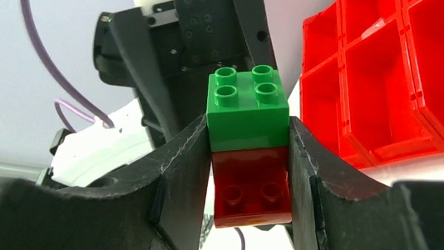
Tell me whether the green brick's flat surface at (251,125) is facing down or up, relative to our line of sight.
Down.
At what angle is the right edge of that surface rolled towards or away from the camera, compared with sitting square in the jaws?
Away by 5°.
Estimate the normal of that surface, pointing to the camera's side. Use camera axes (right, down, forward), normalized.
[-0.03, 0.49, -0.87]
